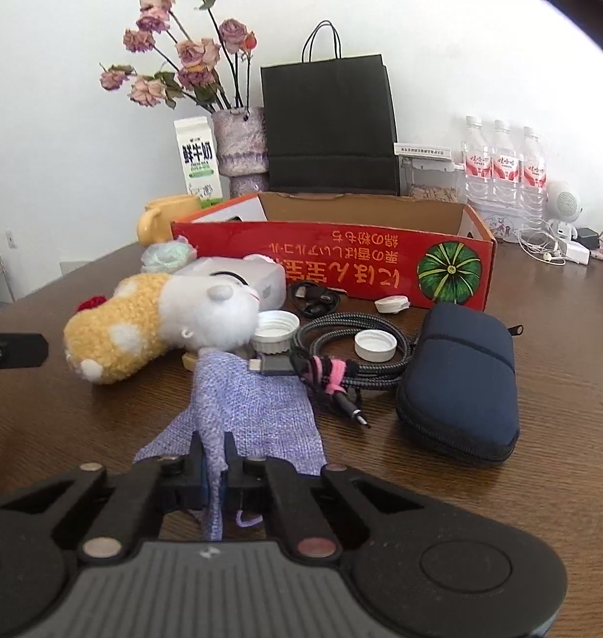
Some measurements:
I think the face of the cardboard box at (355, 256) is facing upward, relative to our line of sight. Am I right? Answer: nope
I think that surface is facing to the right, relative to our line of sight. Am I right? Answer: nope
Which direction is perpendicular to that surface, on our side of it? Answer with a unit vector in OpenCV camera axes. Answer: (-0.31, 0.46, -0.83)
